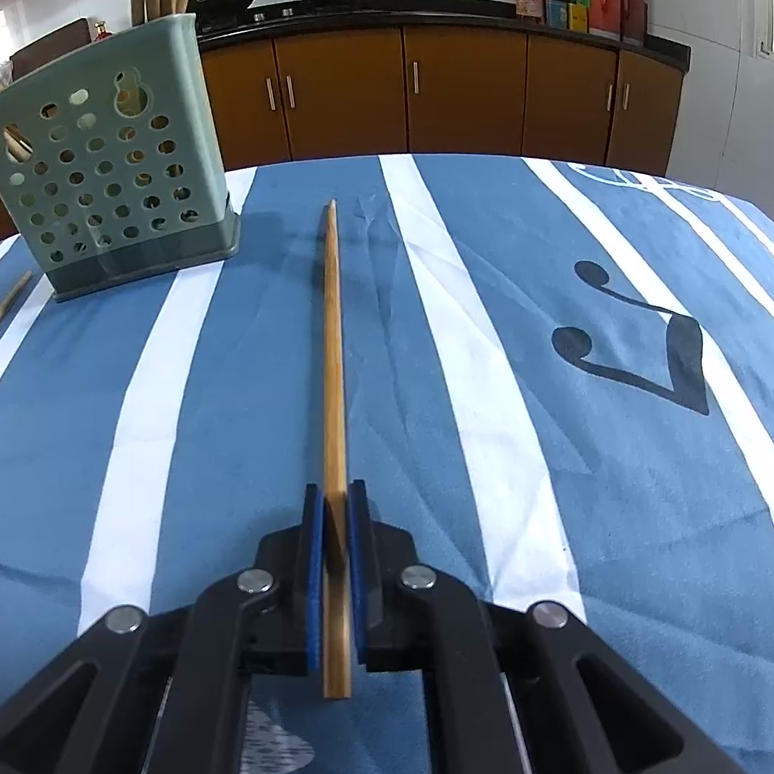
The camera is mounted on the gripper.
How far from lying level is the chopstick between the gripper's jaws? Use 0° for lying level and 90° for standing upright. 0°
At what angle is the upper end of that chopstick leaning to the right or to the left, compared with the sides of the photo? to the left by 1°
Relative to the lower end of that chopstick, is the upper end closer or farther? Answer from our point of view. farther
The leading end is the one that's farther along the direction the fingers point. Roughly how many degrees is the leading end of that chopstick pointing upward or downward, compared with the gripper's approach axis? upward by 35°
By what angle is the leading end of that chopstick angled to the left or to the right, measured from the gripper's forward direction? to the left by 1°
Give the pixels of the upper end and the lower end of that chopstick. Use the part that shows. (330, 200) and (340, 698)
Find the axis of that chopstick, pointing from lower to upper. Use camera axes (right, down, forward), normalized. [-0.09, -0.76, 0.65]
